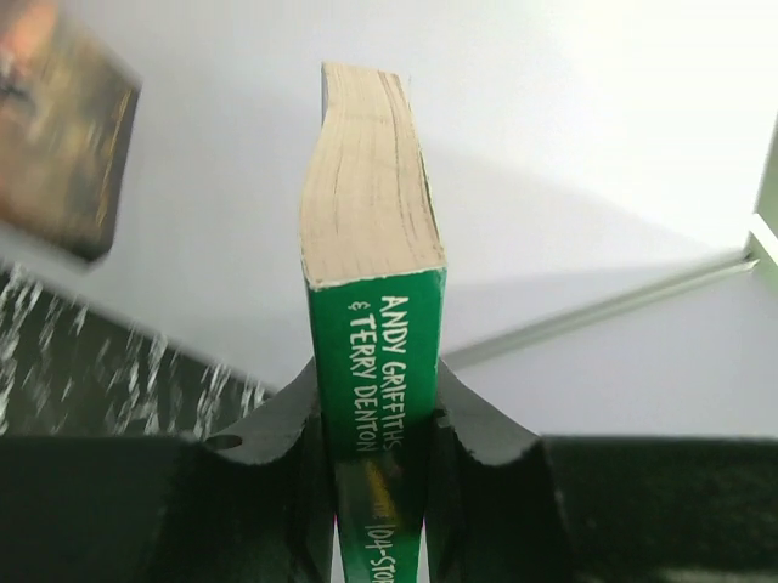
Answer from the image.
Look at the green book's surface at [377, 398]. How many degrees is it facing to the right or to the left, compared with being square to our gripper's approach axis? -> 9° to the right
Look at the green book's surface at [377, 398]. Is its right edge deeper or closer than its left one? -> deeper
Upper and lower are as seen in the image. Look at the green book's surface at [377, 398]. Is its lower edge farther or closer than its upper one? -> farther
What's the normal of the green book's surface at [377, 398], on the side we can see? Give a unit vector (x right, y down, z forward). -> x=0.15, y=0.57, z=-0.81
